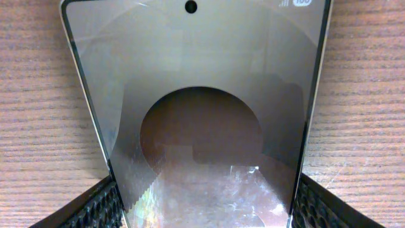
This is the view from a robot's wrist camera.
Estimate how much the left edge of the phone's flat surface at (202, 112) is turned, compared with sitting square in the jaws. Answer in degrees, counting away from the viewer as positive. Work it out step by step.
Normal (right, down, forward): x=-0.05, y=0.39, z=-0.92
Line between the fingertips: x=1.00, y=0.01, z=-0.01
Result: 2
